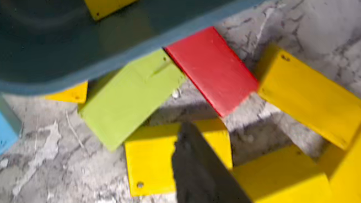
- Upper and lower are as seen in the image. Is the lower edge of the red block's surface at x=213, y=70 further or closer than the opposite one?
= Further.
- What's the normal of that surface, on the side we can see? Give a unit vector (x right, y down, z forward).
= (0.23, 0.40, -0.89)
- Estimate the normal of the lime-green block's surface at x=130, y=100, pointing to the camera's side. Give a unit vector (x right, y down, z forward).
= (0.25, 0.39, -0.89)
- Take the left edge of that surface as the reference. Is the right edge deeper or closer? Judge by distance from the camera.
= Deeper.
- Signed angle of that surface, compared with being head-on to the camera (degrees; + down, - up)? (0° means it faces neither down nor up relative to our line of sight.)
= 24
